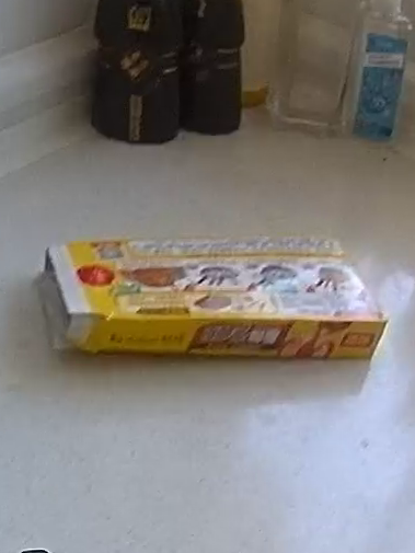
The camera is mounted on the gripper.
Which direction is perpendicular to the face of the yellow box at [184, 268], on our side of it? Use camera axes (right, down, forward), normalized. x=0.16, y=-0.82, z=-0.54
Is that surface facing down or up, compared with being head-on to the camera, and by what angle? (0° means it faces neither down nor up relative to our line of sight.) up by 57 degrees
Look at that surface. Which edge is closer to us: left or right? left
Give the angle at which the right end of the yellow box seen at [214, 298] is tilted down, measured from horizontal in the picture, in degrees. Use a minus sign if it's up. 1
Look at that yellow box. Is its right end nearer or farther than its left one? farther
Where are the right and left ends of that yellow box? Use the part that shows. [386, 302] and [41, 297]
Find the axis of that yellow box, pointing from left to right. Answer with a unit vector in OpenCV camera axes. x=0.95, y=0.00, z=0.31
